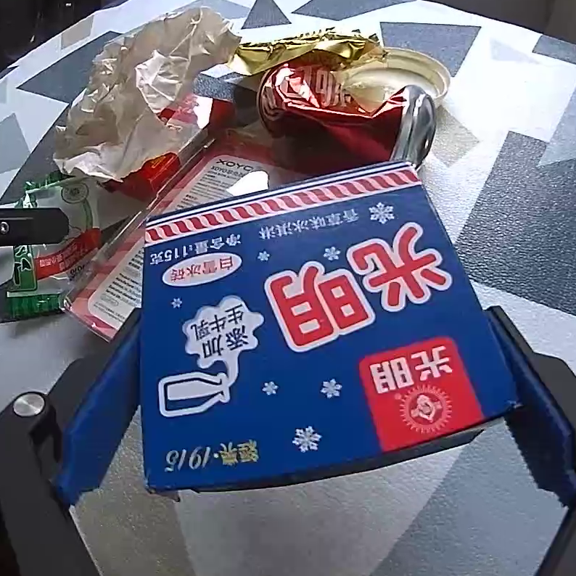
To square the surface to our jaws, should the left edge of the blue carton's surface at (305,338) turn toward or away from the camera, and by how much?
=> Turn it toward the camera by 5°
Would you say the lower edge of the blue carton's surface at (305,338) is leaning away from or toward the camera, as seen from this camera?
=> Toward
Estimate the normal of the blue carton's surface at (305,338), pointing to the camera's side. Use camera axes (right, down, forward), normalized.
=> (-0.14, -0.51, -0.85)
